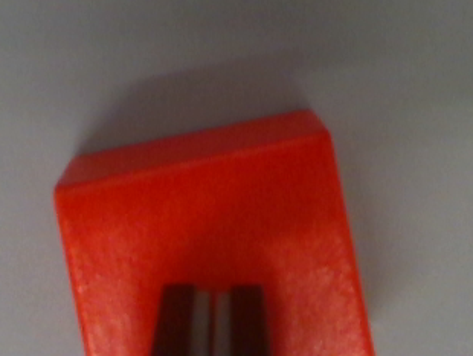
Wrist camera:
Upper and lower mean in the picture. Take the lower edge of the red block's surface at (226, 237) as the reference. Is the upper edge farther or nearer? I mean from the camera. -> nearer
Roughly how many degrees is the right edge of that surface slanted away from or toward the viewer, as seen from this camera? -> away by 2 degrees
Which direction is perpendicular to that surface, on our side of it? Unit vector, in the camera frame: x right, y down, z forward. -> [0.05, 0.21, -0.98]
